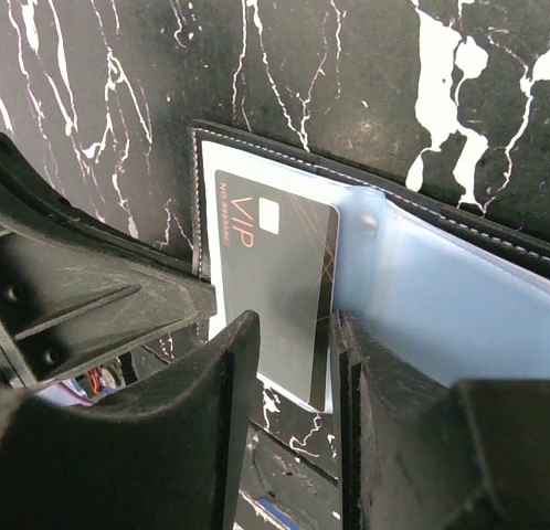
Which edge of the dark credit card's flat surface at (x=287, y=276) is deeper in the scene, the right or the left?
The left edge.
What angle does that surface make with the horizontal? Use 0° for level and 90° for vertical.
2°.
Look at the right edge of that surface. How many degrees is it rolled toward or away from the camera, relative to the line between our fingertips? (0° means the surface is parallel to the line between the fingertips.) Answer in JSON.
{"direction": "toward", "degrees": 38}
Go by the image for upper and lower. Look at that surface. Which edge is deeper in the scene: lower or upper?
The lower edge.
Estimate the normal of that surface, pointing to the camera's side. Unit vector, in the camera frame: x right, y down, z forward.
x=-0.66, y=0.37, z=-0.65
